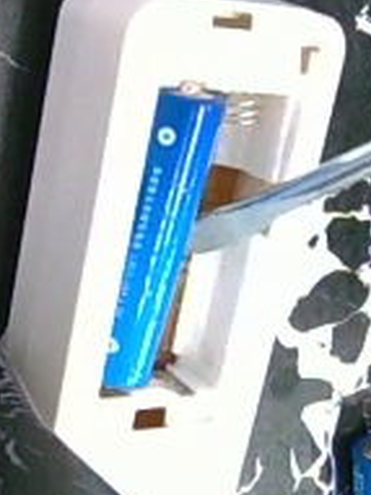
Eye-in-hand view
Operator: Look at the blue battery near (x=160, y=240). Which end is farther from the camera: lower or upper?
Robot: Lower
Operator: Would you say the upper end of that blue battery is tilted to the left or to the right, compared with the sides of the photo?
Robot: Right
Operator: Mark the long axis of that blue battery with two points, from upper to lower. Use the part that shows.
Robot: (x=196, y=85) and (x=123, y=394)
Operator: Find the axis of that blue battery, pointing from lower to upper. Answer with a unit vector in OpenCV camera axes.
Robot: (0.23, -0.92, -0.31)
